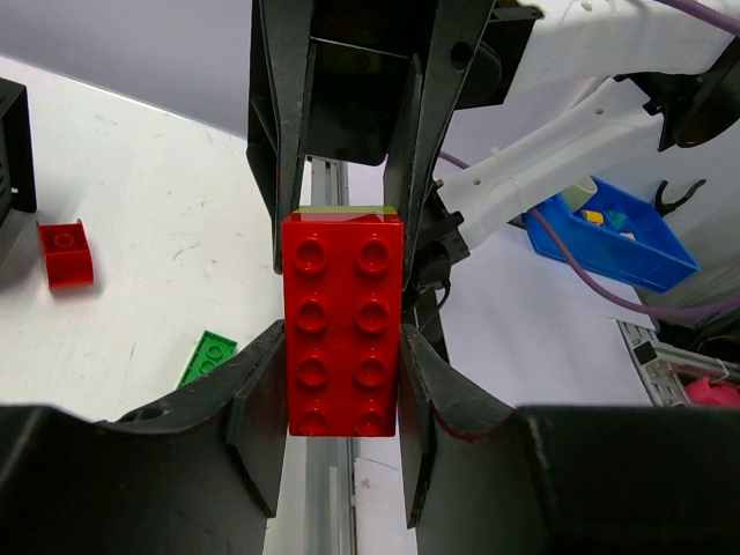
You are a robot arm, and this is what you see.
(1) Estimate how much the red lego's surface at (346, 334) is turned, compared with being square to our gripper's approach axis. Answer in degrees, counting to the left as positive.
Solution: -2
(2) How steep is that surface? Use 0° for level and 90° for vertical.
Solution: 58°.
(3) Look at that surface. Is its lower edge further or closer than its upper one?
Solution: Further.
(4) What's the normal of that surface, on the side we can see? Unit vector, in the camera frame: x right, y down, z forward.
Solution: x=0.04, y=0.22, z=-0.97
